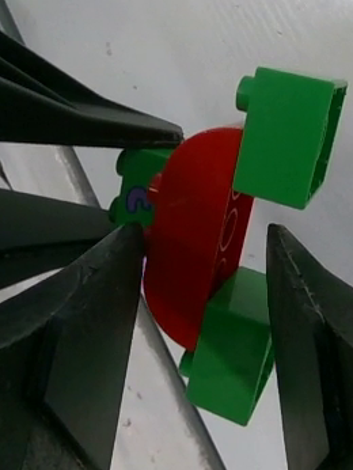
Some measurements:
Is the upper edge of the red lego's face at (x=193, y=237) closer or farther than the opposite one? closer
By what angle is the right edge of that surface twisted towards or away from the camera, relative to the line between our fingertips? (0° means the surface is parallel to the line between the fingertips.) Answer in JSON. {"direction": "towards", "degrees": 20}
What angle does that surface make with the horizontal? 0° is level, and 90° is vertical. 21°
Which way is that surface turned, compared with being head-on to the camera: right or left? left
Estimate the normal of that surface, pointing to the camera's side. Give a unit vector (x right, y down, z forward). (-0.42, 0.27, -0.87)
